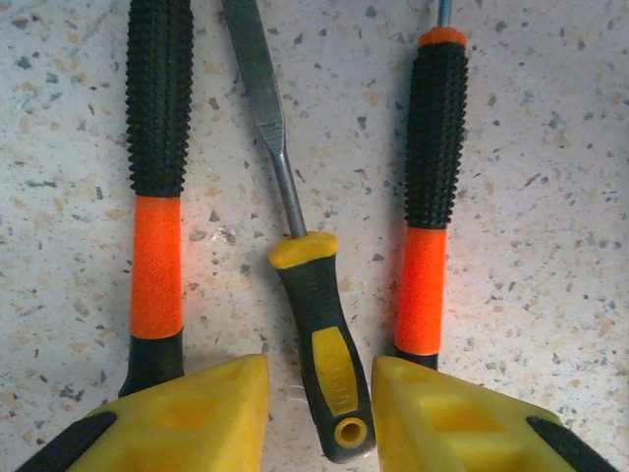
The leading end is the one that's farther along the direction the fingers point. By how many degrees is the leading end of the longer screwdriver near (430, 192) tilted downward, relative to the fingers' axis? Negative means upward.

-73

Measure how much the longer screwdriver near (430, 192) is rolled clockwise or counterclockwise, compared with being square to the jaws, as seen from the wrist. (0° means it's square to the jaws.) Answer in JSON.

{"direction": "CW", "degrees": 3}

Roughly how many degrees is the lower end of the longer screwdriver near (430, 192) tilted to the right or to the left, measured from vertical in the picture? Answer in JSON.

{"direction": "left", "degrees": 5}

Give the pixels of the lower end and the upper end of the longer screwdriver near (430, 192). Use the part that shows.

(414, 365) and (446, 0)

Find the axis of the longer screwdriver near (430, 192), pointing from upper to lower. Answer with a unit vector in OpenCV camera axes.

x=-0.04, y=0.98, z=0.17

